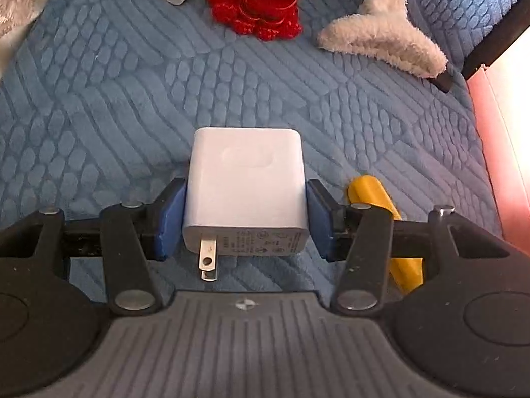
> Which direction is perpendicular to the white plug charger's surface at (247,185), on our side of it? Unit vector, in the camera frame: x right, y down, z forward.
x=0.09, y=-0.44, z=-0.90
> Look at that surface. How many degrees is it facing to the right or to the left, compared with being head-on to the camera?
3° right.
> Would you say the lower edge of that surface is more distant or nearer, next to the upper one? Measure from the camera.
Nearer.
